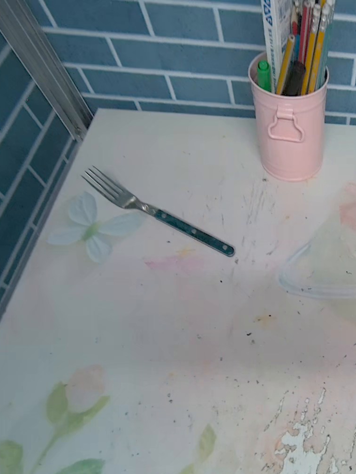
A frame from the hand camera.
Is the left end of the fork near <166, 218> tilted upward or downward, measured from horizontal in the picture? up
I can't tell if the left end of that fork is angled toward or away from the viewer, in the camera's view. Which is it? away
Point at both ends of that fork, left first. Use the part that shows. <81, 176> and <234, 252>
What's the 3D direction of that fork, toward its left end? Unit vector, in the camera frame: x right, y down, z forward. [-0.71, -0.35, 0.61]
